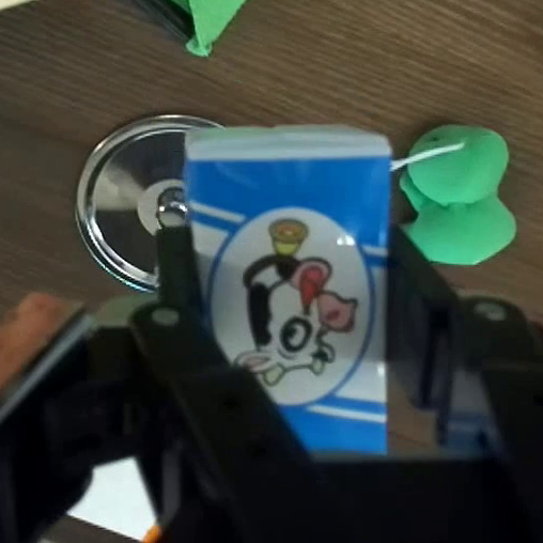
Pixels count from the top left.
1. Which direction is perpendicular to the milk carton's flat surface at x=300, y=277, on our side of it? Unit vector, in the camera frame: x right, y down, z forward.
x=0.02, y=0.26, z=-0.96
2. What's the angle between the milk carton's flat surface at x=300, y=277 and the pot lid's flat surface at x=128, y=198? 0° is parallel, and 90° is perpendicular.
16 degrees
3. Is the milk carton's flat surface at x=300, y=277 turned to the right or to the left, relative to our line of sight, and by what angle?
to the right by 3 degrees
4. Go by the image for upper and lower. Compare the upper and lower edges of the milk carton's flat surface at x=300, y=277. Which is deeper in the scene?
the lower edge
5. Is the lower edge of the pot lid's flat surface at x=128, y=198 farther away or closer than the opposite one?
farther away
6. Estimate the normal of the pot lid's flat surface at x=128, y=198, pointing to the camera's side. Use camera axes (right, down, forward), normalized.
x=0.04, y=0.51, z=-0.86
